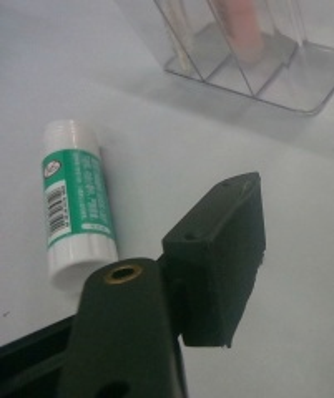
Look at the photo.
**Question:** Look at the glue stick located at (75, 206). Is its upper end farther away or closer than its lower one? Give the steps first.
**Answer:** Ends: upper (67, 119); lower (83, 291)
Axis, lower to upper (right, down, forward): [-0.17, -0.76, 0.63]
Result: farther away

